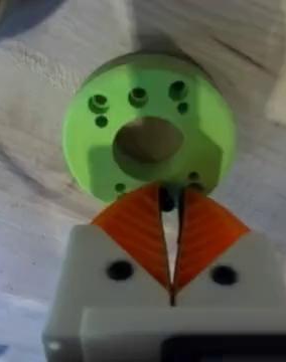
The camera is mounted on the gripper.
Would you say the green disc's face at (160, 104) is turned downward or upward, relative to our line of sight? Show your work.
Normal (right, down, forward): [-0.03, 0.55, -0.84]
Result: Down.
